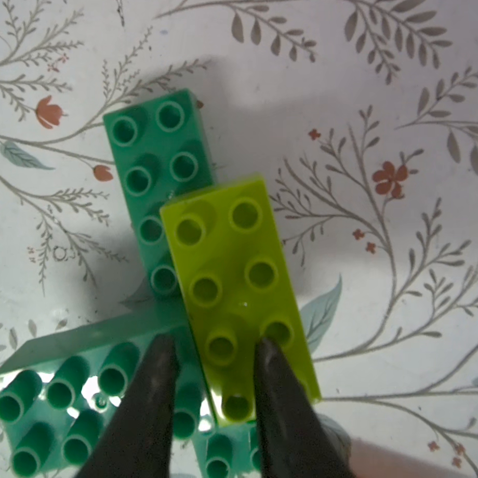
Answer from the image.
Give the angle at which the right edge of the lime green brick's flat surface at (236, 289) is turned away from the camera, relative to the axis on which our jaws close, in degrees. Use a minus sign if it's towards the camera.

0

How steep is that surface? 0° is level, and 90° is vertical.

5 deg

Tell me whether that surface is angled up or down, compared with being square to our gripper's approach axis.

Up

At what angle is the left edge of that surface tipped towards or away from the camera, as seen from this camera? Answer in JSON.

{"direction": "towards", "degrees": 3}

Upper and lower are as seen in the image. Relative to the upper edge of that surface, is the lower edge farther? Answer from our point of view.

Yes

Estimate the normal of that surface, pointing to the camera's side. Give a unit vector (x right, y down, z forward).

x=0.06, y=0.20, z=-0.98

